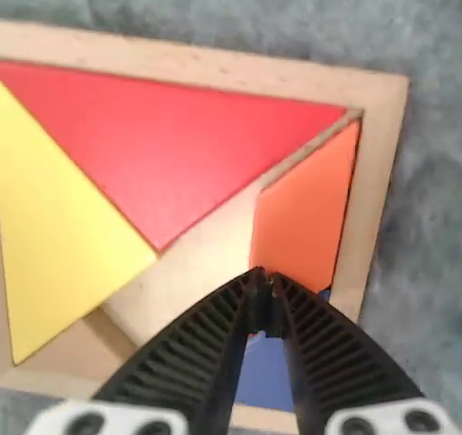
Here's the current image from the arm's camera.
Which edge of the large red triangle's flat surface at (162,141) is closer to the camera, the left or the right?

the right edge

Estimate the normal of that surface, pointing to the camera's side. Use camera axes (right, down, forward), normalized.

(-0.22, 0.30, -0.93)

